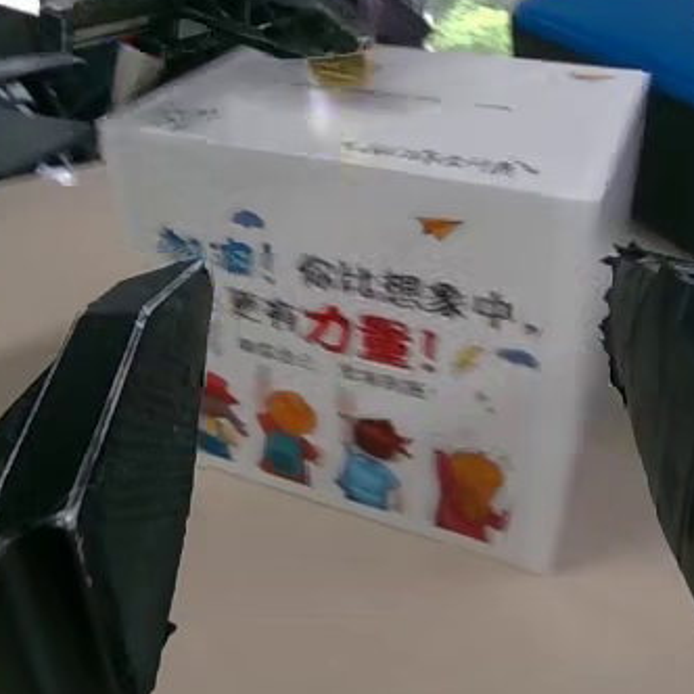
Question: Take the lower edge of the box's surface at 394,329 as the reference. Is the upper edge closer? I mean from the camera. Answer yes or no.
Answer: yes

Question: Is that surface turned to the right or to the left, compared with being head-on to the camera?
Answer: to the left

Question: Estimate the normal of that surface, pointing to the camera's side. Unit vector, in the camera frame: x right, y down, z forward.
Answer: (-0.41, 0.49, -0.77)

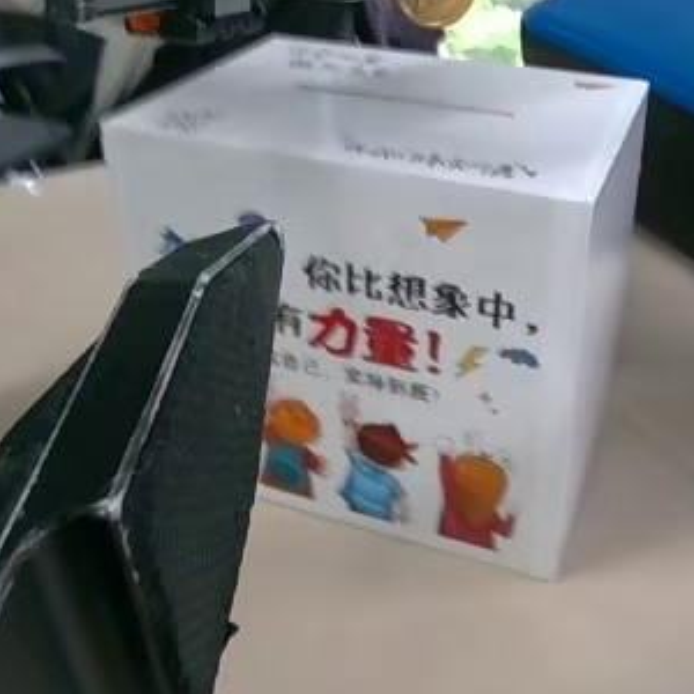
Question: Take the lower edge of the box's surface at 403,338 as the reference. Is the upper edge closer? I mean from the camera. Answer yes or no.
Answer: yes

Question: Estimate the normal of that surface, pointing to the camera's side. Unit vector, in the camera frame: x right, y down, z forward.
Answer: (-0.42, 0.47, -0.78)

